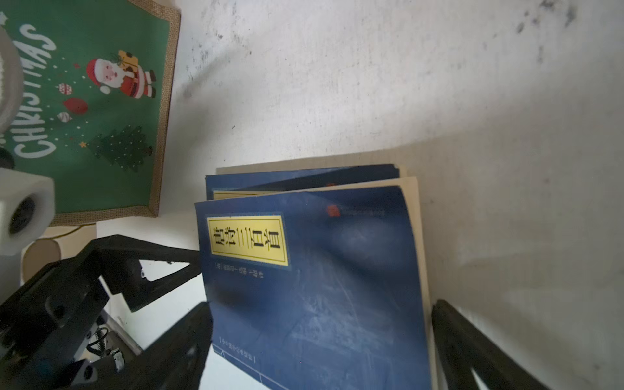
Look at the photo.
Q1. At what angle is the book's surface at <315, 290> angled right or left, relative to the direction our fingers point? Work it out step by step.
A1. Normal (right, down, forward): x=-0.56, y=0.09, z=-0.82
Fingers: x=0.03, y=-0.46, z=0.89
Result: 34° left.

